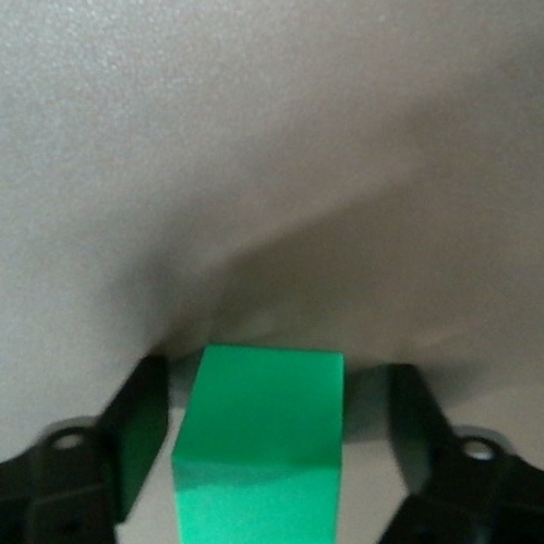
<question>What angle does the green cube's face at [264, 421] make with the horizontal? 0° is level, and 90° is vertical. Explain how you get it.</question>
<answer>Normal (right, down, forward): (-0.02, -0.73, -0.68)
Up: (-0.14, 0.54, -0.83)
Result: 80°.</answer>
